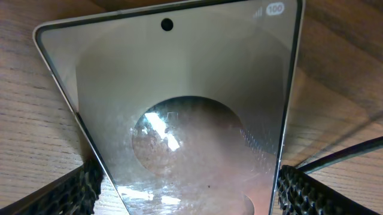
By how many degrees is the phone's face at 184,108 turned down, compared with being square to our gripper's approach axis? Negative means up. 5
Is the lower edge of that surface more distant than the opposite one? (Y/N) Y
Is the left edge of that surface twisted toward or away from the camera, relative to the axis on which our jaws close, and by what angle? 4 degrees toward the camera
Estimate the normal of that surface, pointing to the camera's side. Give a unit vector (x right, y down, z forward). x=0.06, y=0.52, z=-0.85
